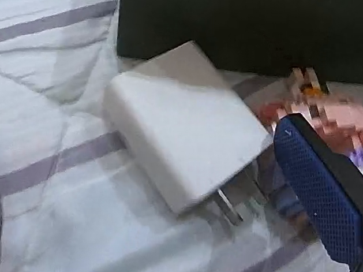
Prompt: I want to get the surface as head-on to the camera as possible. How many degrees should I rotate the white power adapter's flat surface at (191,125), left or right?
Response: Turn it left by 14°.

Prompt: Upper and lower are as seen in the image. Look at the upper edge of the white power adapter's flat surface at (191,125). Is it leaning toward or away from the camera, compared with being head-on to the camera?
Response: Away.

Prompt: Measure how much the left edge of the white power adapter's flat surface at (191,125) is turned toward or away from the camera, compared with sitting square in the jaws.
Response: Toward by 3°.

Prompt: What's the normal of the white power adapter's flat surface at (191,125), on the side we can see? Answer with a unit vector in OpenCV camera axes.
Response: (0.21, -0.33, -0.92)

